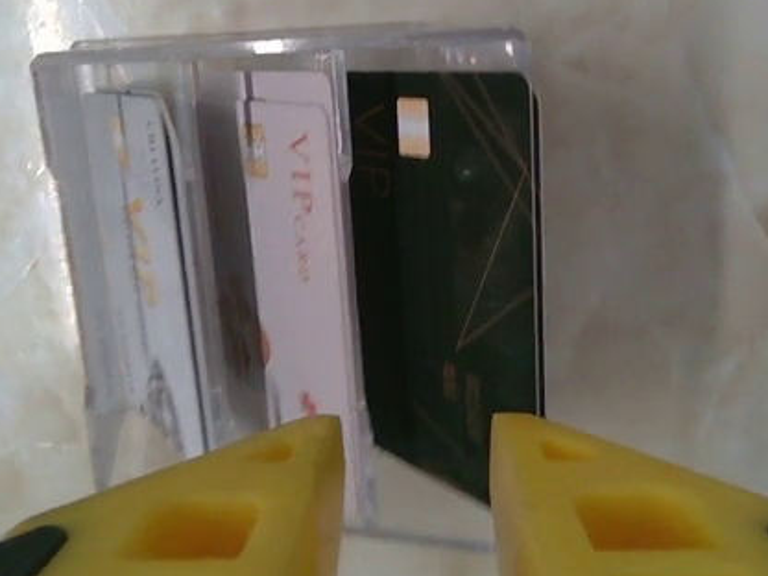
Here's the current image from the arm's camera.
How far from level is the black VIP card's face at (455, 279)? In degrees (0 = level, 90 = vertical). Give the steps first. Normal (right, down, forward): (-0.66, 0.31, -0.68)
Up: (-0.11, 0.34, -0.93)
Result: 35°
